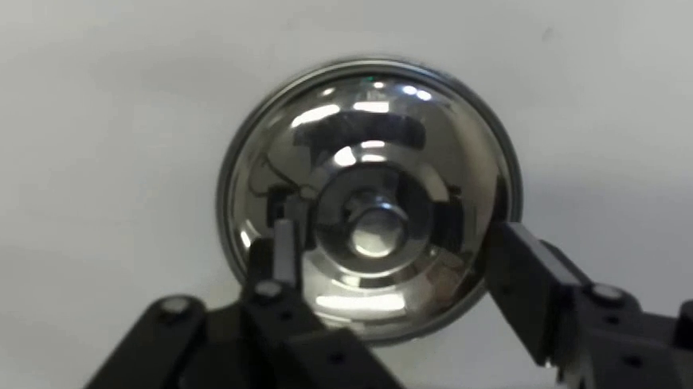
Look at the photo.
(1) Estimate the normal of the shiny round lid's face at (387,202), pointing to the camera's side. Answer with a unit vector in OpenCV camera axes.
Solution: [0.08, 0.15, -0.98]
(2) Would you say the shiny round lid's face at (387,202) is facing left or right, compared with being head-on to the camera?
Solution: right
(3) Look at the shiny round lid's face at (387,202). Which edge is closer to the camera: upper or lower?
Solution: upper
